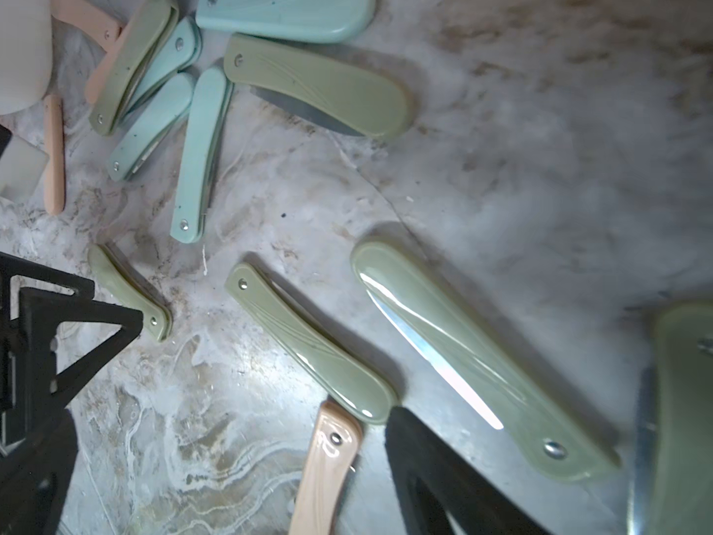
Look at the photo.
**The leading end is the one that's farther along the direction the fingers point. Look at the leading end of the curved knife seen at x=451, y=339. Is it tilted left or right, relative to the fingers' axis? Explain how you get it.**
Ends: upper x=359, y=243; lower x=591, y=485
Axis, lower to upper (right, down, forward): [-0.68, -0.73, 0.06]
Fingers: [-0.30, -0.52, 0.80]
Result: left

